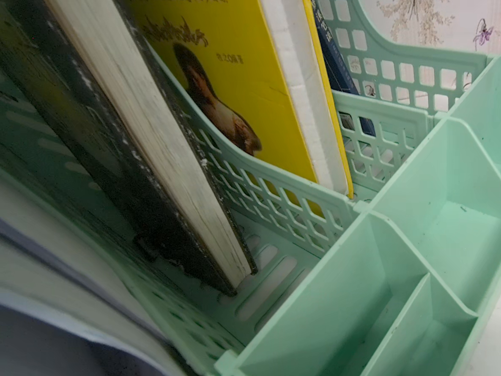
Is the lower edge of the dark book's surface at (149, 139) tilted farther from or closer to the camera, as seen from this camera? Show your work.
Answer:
Normal (right, down, forward): [0.51, 0.25, -0.82]
Result: farther
